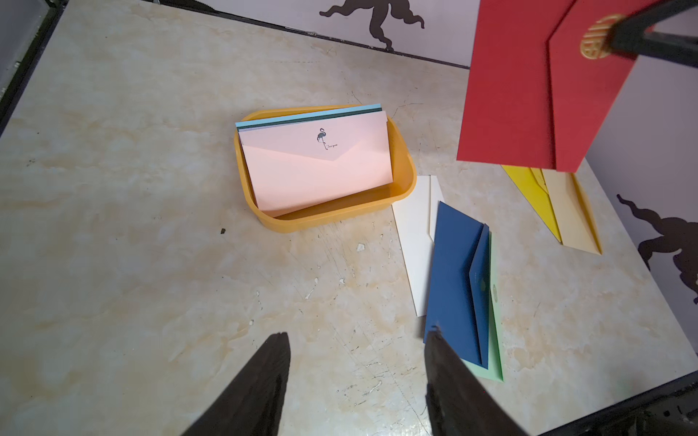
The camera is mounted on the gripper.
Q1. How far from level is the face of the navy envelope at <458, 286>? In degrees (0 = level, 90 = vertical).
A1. 2°

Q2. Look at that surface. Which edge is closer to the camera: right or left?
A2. left

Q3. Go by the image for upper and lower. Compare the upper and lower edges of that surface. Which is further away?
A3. upper

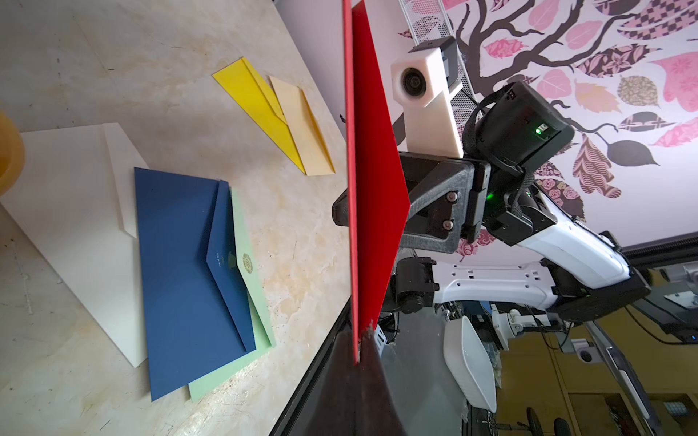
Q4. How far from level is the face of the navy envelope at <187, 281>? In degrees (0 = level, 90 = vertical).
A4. 2°

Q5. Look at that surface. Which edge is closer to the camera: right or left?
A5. left

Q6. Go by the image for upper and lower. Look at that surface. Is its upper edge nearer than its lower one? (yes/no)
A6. no

